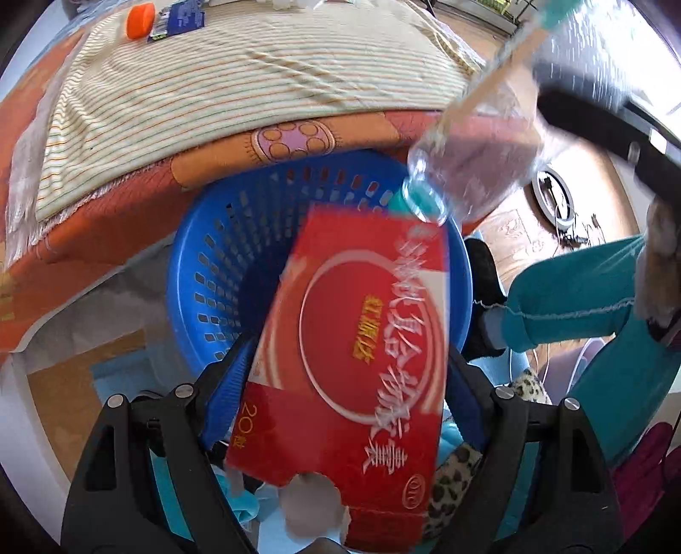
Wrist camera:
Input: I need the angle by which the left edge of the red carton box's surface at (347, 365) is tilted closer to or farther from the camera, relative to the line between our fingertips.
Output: 5 degrees farther.
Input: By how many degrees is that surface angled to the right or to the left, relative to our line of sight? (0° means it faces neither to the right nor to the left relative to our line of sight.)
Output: 3 degrees left.
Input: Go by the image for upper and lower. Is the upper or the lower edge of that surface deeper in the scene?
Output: Upper.
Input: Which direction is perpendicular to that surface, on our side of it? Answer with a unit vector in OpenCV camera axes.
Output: [-0.08, -0.53, -0.85]
